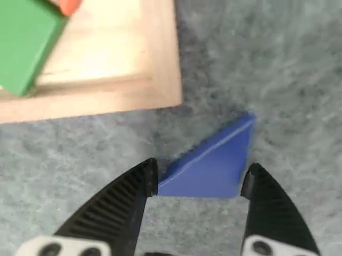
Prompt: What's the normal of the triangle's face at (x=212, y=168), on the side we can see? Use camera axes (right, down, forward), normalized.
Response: (0.02, 0.56, -0.83)

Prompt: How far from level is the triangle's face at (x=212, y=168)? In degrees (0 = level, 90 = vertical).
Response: 2°.

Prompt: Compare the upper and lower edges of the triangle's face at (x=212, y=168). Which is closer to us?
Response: Upper.

